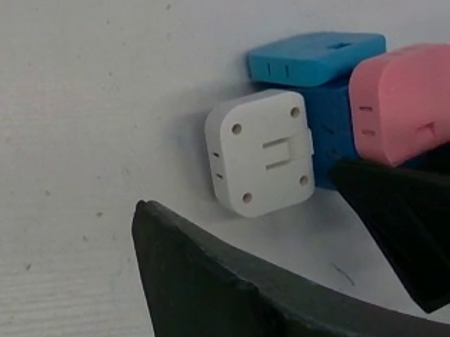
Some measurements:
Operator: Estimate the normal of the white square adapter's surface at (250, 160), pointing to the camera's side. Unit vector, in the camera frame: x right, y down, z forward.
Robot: (0.49, 0.26, -0.83)
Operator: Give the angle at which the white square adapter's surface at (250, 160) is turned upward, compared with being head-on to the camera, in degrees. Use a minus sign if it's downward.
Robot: -17
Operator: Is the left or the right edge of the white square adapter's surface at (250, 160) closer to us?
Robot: left
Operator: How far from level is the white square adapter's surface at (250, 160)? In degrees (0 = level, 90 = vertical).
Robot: 20°
